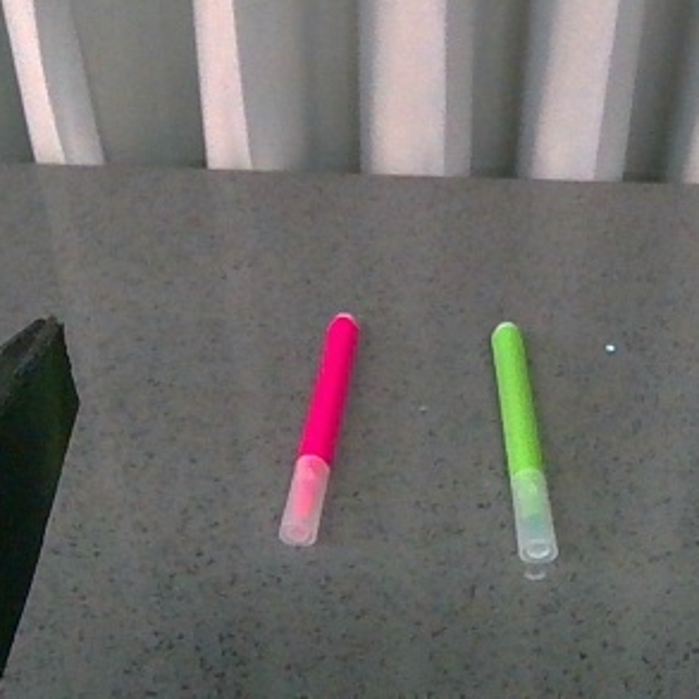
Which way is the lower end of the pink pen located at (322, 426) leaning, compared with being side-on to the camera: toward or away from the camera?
Toward.
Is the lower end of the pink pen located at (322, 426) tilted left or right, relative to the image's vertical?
Left.
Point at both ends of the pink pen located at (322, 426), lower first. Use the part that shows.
(294, 546) and (348, 314)
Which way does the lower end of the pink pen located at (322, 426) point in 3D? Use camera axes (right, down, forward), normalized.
[-0.15, 0.66, -0.74]
